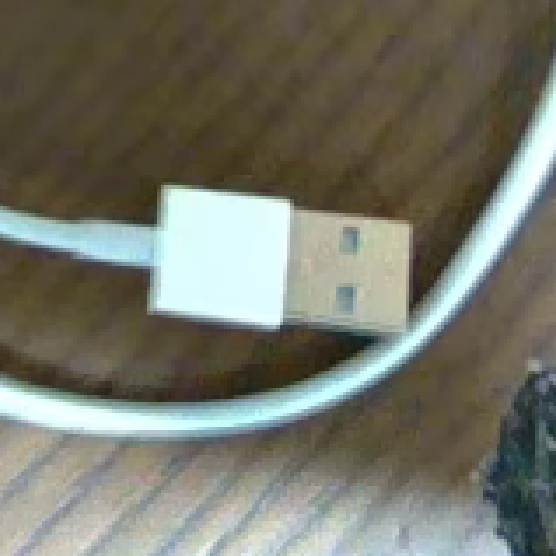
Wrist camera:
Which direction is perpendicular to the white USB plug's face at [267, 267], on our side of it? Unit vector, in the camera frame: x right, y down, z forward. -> x=0.11, y=0.17, z=-0.98
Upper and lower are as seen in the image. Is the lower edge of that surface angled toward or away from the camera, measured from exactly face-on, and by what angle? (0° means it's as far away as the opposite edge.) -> 9° away
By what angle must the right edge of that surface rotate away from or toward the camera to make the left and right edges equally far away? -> turn it 6° toward the camera
